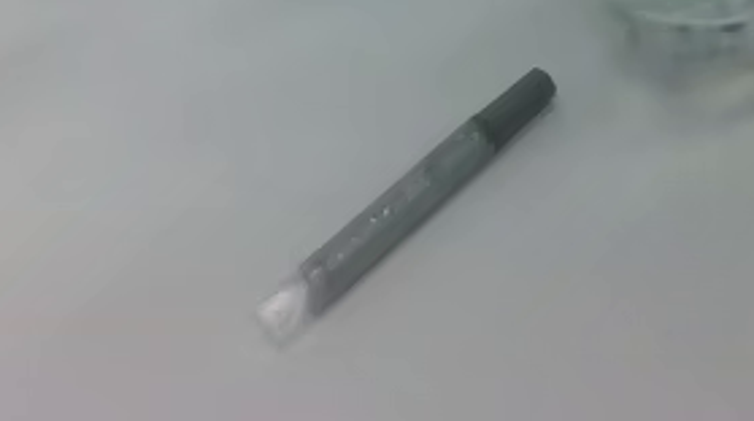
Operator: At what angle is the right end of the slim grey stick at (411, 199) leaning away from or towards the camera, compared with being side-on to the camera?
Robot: 23° away from the camera
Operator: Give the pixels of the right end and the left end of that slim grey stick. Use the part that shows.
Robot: (549, 76) and (265, 329)
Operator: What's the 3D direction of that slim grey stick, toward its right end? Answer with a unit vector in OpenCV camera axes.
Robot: [0.71, -0.60, 0.36]
